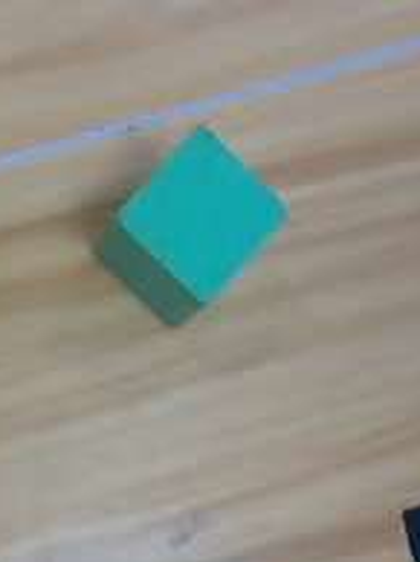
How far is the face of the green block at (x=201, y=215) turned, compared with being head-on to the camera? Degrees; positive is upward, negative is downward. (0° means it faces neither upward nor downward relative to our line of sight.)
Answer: 16
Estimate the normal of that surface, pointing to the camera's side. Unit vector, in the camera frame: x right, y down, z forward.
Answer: [0.26, -0.23, -0.94]
